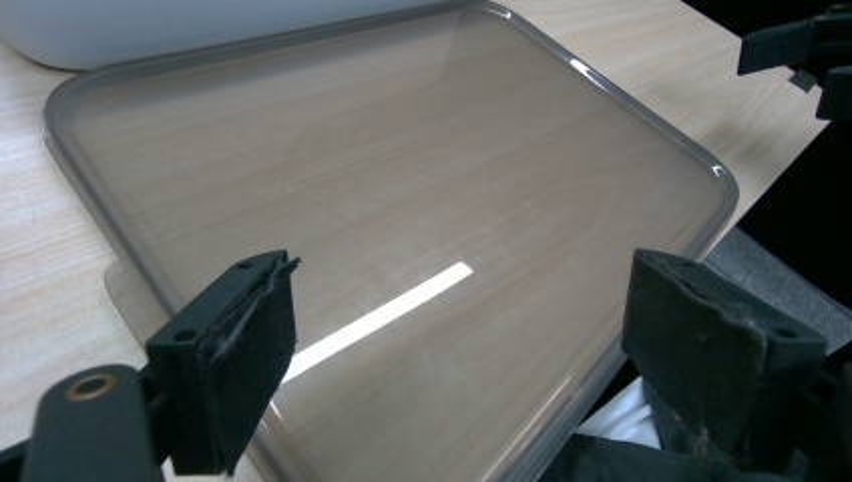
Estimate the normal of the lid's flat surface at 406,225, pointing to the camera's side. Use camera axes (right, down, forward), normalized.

(0.27, -0.59, -0.76)

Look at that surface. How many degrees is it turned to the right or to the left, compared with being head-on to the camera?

18° right

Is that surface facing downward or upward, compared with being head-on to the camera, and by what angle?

39° up

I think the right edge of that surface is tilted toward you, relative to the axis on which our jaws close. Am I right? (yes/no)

No

